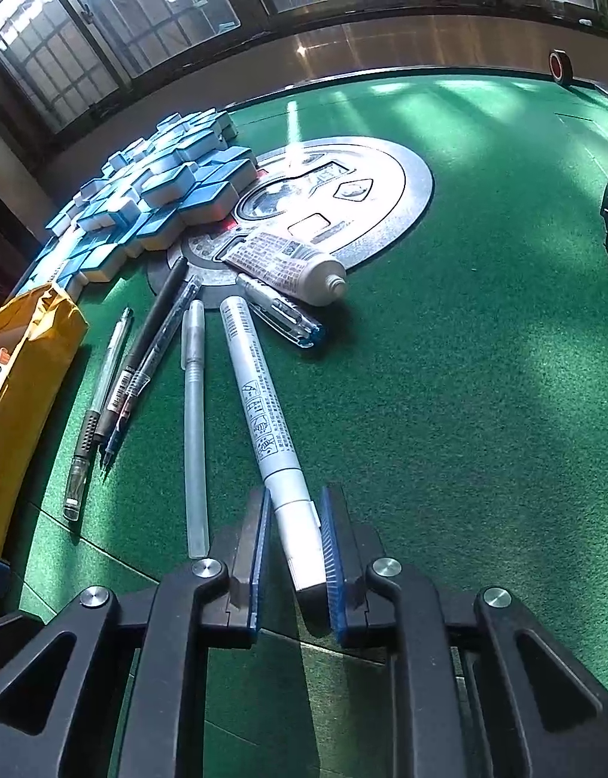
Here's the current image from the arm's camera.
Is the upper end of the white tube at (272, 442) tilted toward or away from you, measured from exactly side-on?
away
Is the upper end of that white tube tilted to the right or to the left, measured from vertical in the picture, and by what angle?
17° left
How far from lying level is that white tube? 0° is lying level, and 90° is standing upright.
0°
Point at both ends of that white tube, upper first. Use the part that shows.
(228, 297) and (318, 586)
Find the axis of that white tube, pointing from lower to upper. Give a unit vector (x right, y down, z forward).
(-0.30, -0.76, 0.57)
